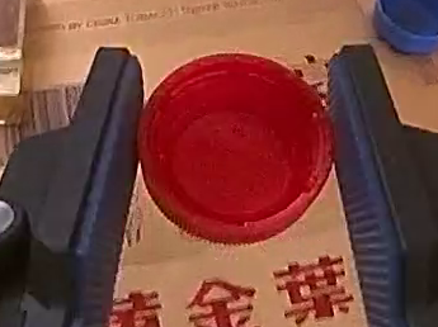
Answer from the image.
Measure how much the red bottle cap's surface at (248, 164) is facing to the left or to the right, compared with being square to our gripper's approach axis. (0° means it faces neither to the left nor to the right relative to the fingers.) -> to the right by 6°
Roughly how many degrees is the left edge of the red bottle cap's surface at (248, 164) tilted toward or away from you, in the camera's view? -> toward me by 7°
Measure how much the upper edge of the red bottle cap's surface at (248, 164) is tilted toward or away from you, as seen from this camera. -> toward me by 4°
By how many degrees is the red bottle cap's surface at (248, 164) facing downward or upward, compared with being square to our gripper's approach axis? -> upward by 33°
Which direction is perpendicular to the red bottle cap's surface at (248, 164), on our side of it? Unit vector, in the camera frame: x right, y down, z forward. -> (0.08, 0.08, -0.99)
